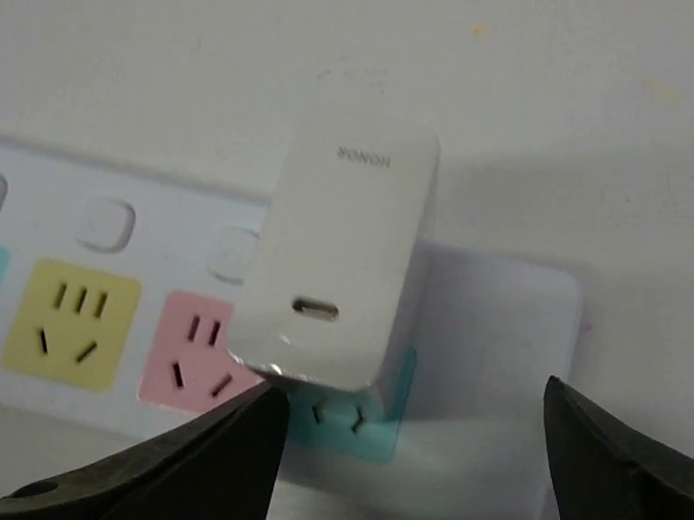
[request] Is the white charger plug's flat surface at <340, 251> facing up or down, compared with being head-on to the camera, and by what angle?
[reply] Up by 19 deg.
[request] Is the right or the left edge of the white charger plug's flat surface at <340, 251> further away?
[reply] The left edge.
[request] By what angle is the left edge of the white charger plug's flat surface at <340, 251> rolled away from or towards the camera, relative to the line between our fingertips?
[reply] Away from the camera by 1 deg.
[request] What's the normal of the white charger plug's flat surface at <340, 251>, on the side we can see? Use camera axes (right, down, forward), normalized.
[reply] x=-0.18, y=-0.30, z=-0.94
